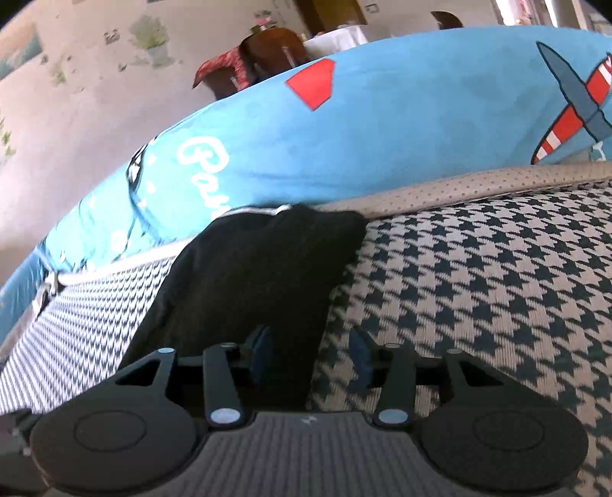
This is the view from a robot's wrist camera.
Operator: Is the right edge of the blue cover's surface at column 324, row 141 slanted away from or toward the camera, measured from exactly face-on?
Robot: Toward
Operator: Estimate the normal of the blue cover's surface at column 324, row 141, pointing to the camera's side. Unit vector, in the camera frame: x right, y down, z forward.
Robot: [-0.34, 0.36, -0.87]
